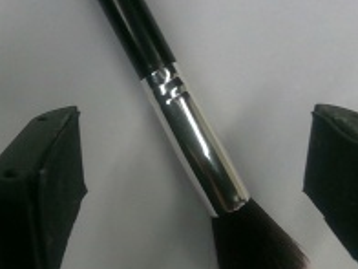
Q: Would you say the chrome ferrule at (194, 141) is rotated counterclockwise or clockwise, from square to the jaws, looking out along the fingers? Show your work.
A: Ends: upper (156, 71); lower (233, 211)
Axis, lower to upper (right, down, forward): x=-0.48, y=-0.87, z=-0.06
Fingers: x=-0.03, y=-0.28, z=0.96
Result: Counterclockwise.
